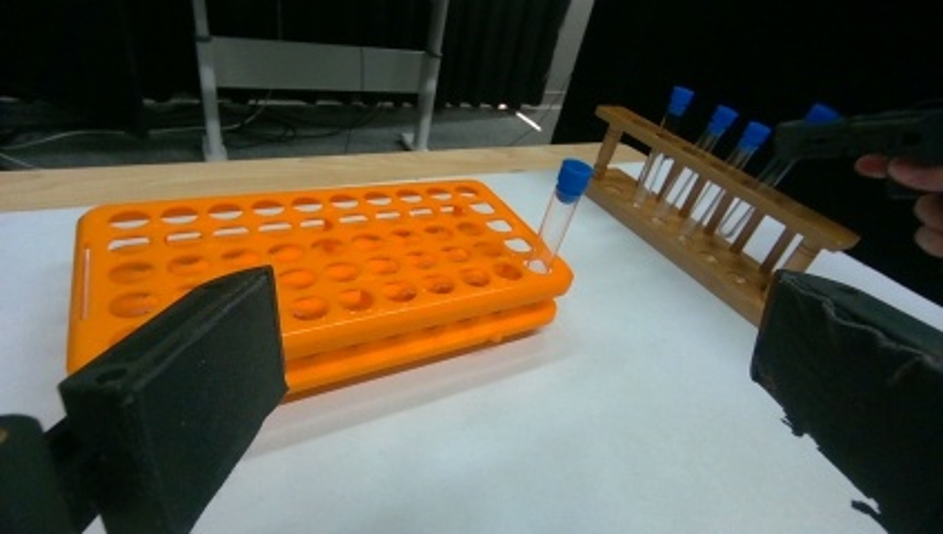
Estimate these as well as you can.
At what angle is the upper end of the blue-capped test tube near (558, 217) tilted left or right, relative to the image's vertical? right by 20°
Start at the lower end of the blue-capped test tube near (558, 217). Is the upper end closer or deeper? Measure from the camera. closer
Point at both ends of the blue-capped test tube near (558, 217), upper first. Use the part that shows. (579, 160) and (537, 272)
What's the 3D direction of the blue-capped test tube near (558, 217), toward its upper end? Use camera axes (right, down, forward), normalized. (0.18, -0.74, -0.65)
